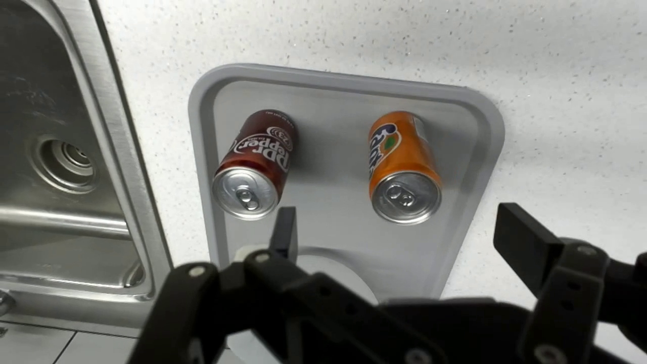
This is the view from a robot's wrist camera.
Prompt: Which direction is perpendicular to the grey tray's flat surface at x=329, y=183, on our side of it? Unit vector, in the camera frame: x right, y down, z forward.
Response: x=-0.11, y=0.57, z=-0.81

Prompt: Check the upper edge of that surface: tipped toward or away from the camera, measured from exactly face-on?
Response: Toward.

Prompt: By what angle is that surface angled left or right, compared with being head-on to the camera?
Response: Left by 7°.

